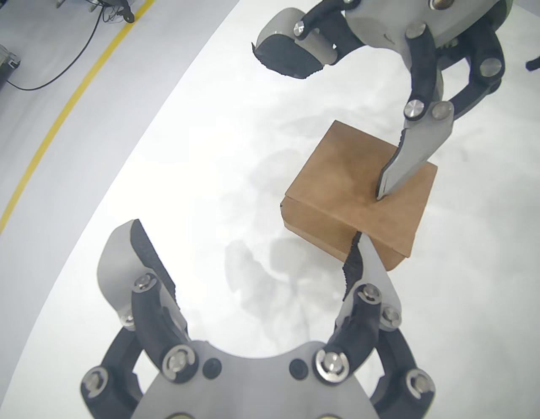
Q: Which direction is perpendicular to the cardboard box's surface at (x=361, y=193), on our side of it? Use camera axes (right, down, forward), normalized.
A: [-0.03, -0.49, -0.87]
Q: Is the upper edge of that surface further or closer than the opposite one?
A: Further.
